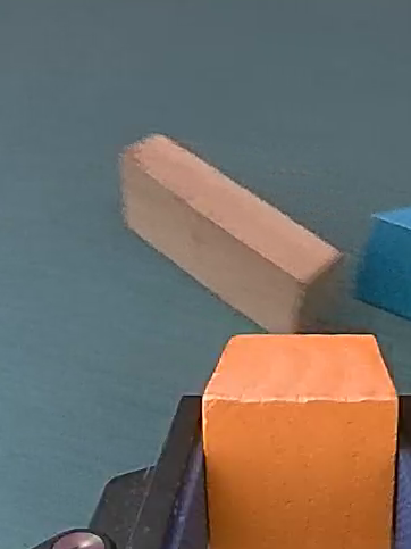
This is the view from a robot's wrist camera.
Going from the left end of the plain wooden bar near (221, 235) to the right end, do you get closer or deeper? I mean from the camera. closer
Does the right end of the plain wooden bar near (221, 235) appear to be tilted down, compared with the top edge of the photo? yes
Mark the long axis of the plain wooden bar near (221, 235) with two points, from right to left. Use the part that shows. (324, 313) and (119, 157)
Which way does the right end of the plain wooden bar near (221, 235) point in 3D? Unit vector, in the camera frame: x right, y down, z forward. (0.71, 0.56, -0.42)
